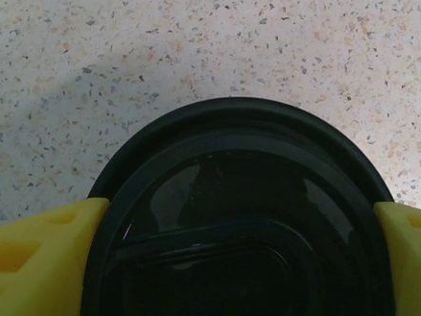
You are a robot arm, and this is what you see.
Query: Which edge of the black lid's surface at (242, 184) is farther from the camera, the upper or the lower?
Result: lower
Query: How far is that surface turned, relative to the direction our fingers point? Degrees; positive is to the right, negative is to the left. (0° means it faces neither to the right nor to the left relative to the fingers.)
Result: 1
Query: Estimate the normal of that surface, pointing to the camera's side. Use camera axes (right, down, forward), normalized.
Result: [-0.07, 0.12, -0.99]
